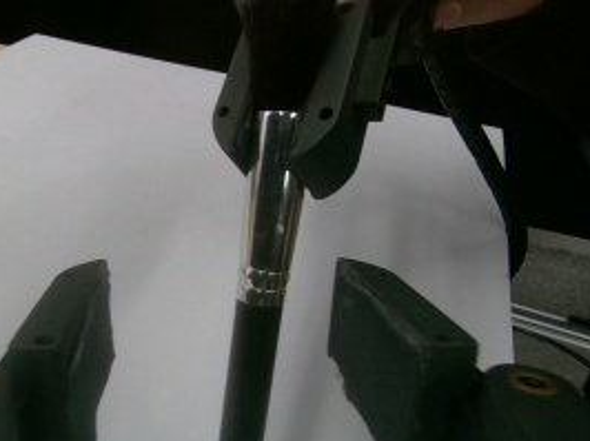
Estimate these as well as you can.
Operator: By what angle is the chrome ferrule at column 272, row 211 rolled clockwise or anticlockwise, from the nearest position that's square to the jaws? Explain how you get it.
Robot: Ends: upper column 278, row 111; lower column 266, row 306
Axis, lower to upper (right, down, forward): x=0.06, y=-0.99, z=-0.11
Fingers: x=-0.23, y=-0.21, z=0.95
Result: Clockwise by 1 deg
